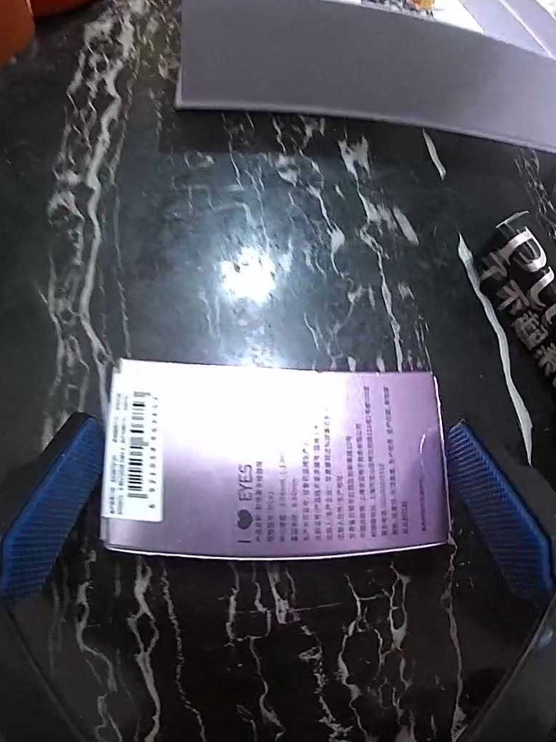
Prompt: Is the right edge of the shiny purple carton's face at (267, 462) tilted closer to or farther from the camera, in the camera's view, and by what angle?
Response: Farther by 5 degrees.

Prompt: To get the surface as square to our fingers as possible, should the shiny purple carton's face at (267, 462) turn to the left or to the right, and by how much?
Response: Turn it left by 7 degrees.

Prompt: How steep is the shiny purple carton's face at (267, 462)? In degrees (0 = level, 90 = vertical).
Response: 2 degrees.

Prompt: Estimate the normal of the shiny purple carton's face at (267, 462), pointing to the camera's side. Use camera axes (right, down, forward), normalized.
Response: x=0.11, y=-0.33, z=-0.94

